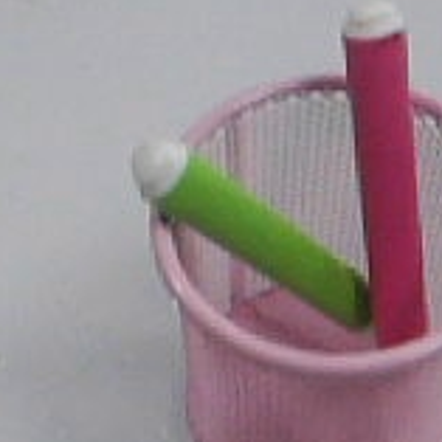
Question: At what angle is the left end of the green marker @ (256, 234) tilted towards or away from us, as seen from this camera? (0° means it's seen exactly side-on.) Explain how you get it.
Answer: Ends: left (135, 150); right (374, 316)
Axis, right to left (right, down, forward): [-0.62, -0.42, -0.66]
Result: towards by 43°

